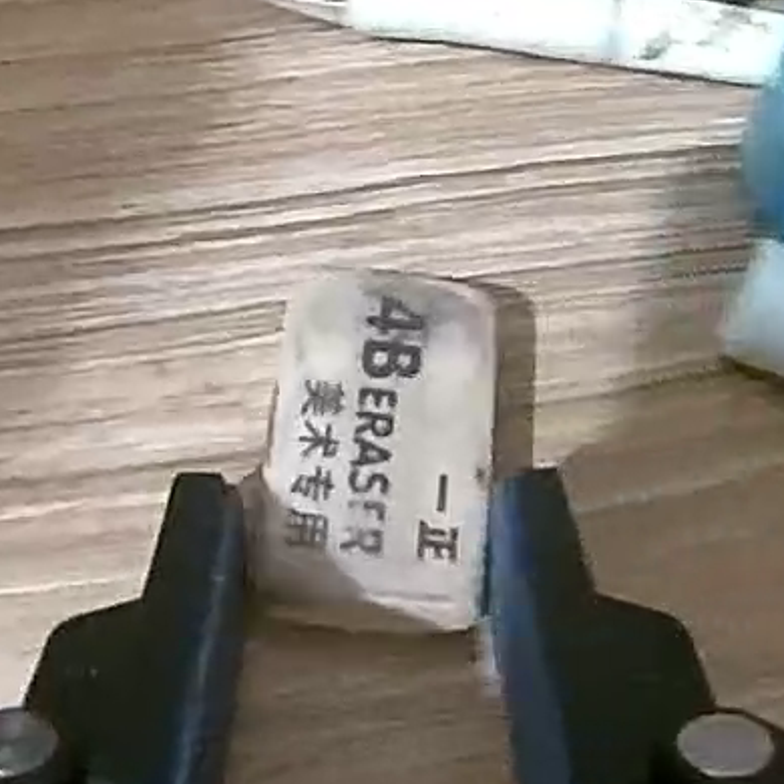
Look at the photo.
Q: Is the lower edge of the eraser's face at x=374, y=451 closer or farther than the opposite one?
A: closer
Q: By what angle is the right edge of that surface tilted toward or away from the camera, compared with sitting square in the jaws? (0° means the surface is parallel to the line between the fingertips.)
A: 5 deg away
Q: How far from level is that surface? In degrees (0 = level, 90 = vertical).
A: 1 deg
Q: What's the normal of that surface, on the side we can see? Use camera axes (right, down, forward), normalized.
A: x=0.11, y=-0.48, z=-0.87
